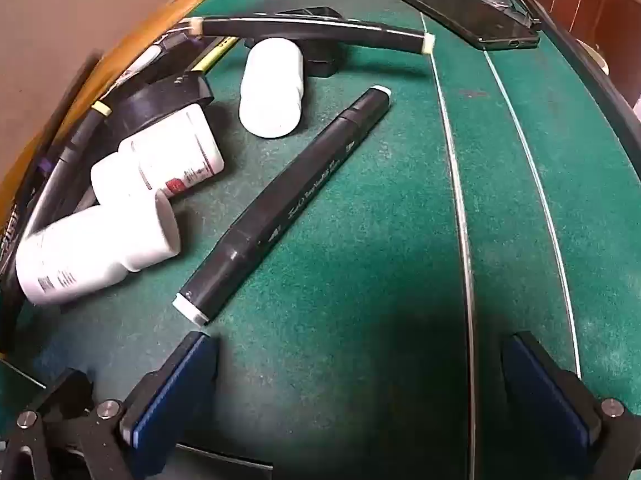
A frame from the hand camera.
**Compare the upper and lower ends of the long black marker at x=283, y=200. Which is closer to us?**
the lower end

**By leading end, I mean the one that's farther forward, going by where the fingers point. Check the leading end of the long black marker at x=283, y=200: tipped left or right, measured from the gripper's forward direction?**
right

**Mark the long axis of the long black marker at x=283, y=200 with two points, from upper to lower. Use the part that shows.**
x=388, y=89 and x=187, y=318

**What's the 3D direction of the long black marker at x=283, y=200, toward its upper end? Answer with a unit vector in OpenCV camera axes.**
[0.56, -0.73, 0.38]

